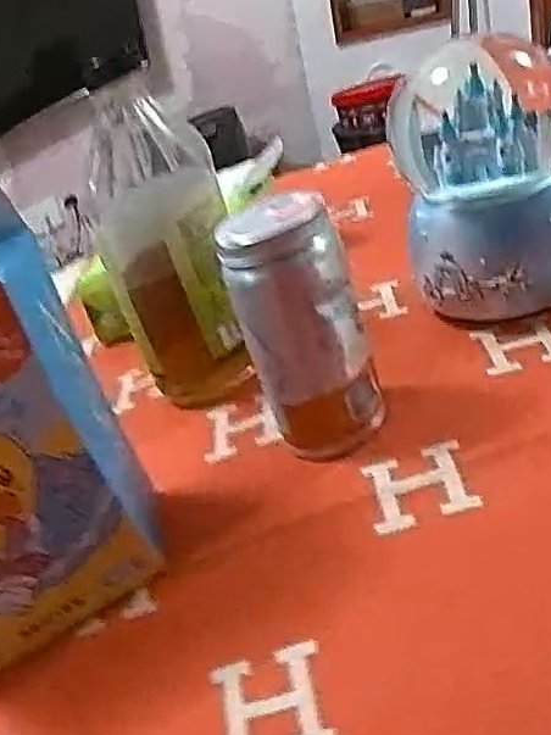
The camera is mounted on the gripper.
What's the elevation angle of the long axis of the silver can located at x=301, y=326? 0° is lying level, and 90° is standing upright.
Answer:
85 deg
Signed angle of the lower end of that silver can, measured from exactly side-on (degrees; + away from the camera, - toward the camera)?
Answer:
23
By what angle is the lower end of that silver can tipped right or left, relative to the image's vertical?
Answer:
16 deg right
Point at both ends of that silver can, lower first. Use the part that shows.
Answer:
x=342, y=456 and x=268, y=196
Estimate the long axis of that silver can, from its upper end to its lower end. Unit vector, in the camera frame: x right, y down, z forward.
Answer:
x=0.31, y=0.86, z=0.41
